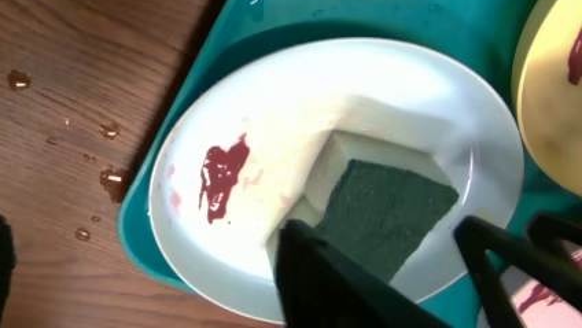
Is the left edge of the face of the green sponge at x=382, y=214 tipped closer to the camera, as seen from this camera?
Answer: Yes
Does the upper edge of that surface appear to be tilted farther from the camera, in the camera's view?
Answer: No
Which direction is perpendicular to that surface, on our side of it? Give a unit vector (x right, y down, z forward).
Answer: [0.22, 0.53, -0.82]
